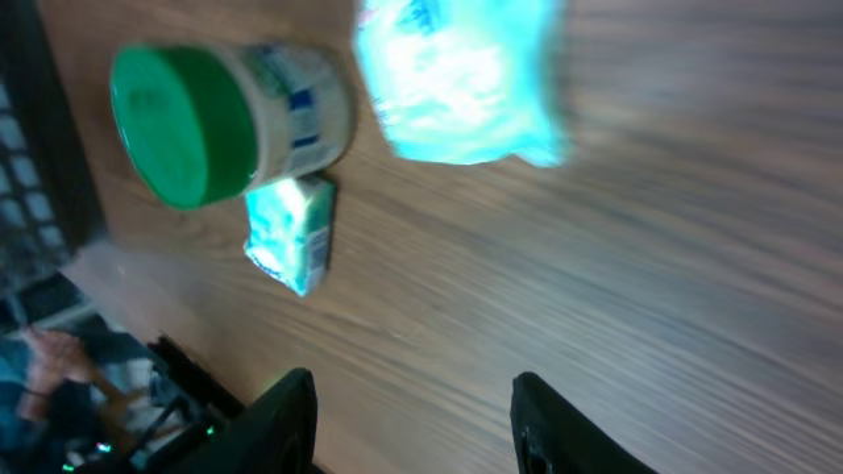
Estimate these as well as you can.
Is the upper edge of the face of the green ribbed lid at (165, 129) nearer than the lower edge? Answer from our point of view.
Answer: Yes.
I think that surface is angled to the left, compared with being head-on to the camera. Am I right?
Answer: Yes.
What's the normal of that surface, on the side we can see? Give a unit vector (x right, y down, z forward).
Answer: [-0.52, 0.34, -0.78]
